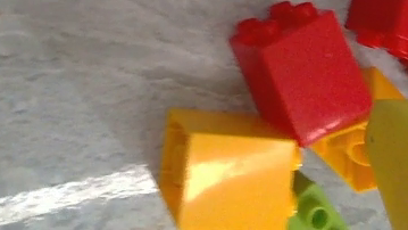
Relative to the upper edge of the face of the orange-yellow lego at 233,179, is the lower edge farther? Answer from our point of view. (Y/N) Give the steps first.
Normal (right, down, forward): (0.28, 0.32, -0.90)
Result: Y
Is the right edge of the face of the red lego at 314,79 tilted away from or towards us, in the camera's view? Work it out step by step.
Normal (right, down, forward): (0.26, 0.24, -0.94)
Result: Away.
